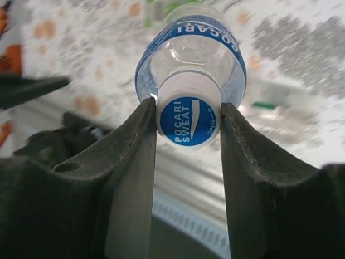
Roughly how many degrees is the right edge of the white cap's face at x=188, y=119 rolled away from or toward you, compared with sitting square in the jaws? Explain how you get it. Normal (right, down, forward): (-0.02, 0.47, -0.88)
Line between the fingertips: (1.00, 0.01, -0.07)
Result: away from me by 3 deg
